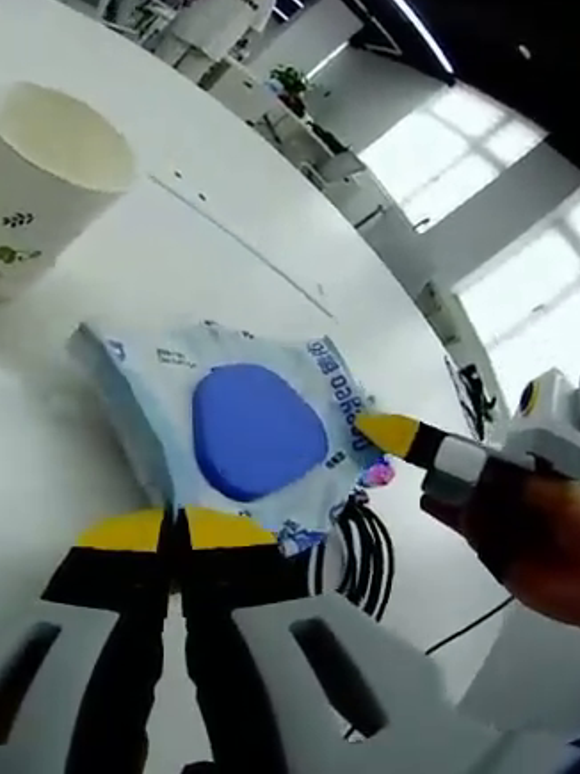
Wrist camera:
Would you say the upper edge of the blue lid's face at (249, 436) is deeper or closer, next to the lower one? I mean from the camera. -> Deeper.
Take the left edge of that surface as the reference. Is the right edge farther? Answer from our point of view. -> Yes.
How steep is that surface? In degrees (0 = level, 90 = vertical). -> 3°.
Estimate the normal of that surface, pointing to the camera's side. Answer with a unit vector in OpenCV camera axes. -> [0.75, -0.45, -0.48]
